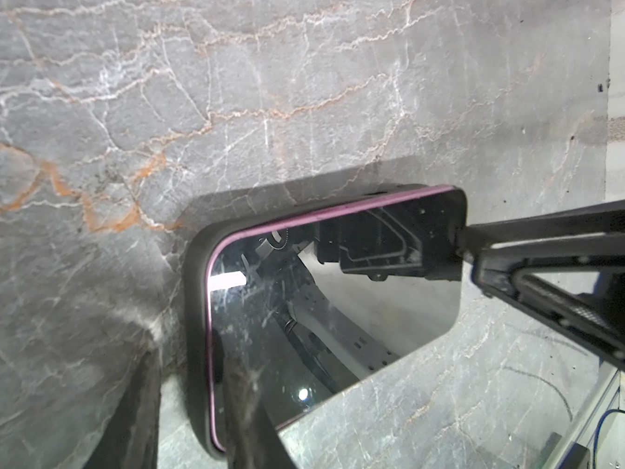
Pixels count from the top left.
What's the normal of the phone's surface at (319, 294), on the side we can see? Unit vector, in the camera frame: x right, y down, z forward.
x=0.71, y=0.18, z=-0.68
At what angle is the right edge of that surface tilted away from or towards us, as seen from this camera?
Away by 48 degrees.
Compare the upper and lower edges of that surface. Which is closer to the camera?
Upper.
